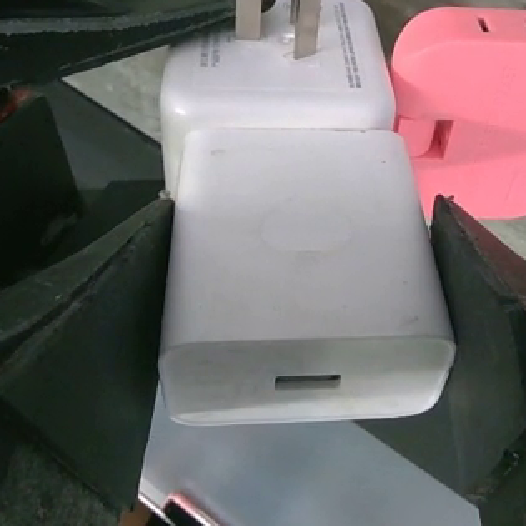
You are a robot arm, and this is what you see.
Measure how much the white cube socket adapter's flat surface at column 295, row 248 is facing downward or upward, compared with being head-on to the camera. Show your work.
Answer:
Normal (right, down, forward): x=0.00, y=-0.53, z=-0.85
Result: 33 degrees up
